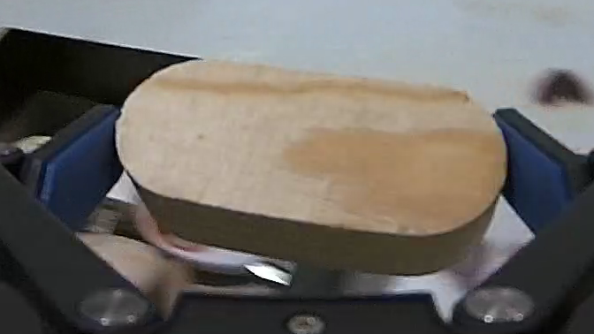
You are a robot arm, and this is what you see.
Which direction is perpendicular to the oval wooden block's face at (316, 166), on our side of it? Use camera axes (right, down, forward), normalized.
(-0.09, -0.57, -0.81)
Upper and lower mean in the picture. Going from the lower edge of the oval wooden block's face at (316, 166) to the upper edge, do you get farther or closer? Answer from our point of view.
Farther
